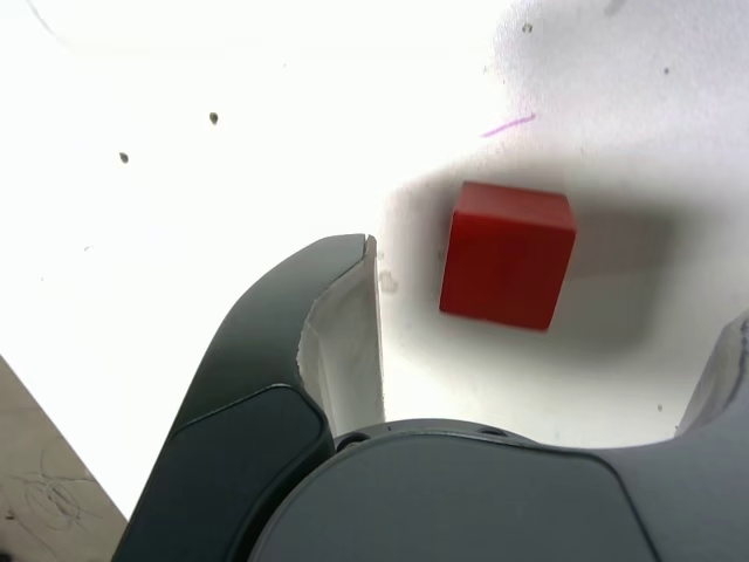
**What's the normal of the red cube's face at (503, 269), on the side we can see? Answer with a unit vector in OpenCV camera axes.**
(-0.25, 0.48, -0.84)

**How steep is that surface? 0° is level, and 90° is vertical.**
2°.

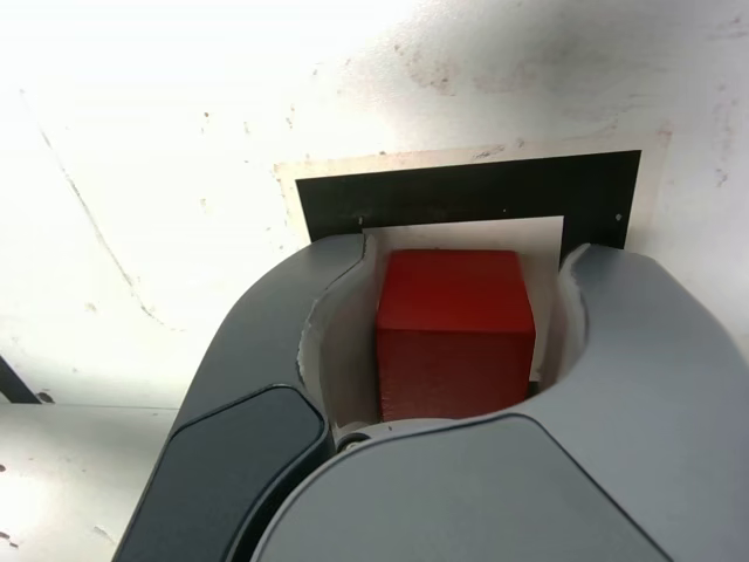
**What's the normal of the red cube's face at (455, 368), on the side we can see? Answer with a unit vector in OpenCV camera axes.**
(-0.14, 0.46, -0.88)

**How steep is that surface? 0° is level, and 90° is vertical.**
8°.

